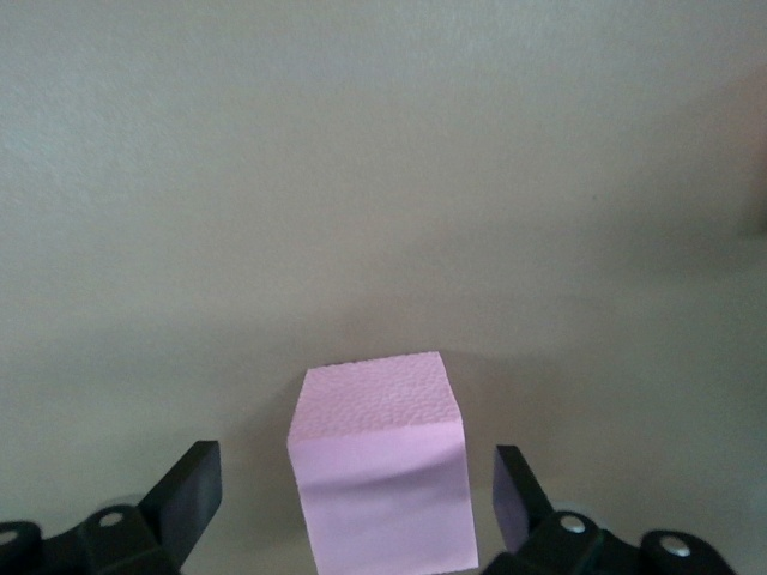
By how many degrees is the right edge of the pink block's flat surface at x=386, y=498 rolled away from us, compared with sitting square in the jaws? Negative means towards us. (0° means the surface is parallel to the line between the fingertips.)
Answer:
3
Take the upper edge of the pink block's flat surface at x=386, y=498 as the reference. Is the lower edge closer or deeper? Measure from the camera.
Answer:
Deeper.
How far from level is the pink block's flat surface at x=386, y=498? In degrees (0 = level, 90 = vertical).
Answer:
2°.
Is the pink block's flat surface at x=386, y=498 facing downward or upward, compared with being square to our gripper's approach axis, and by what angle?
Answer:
8° downward.
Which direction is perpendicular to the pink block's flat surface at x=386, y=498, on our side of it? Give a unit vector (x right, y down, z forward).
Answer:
[0.04, 0.21, -0.98]
